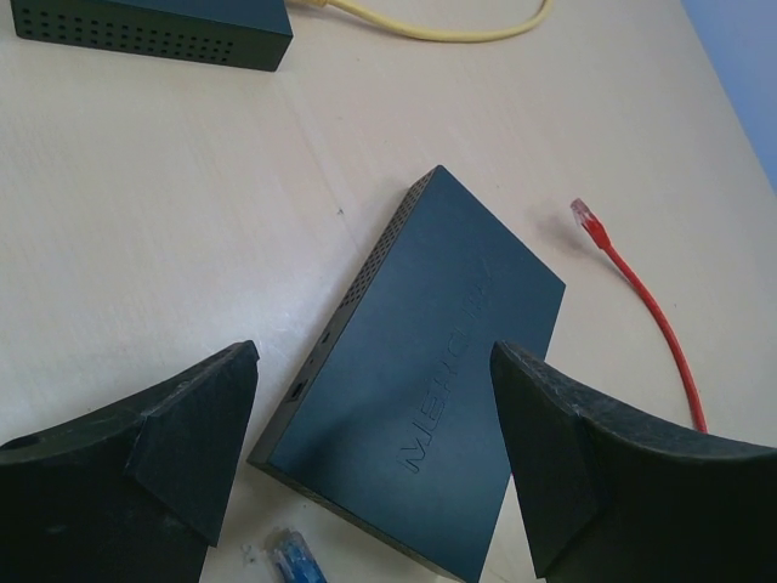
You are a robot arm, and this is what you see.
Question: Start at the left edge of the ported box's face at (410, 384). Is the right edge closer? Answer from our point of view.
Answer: No

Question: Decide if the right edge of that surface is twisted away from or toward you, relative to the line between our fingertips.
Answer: Away from me

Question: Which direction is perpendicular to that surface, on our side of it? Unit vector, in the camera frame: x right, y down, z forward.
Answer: x=0.52, y=-0.27, z=-0.81

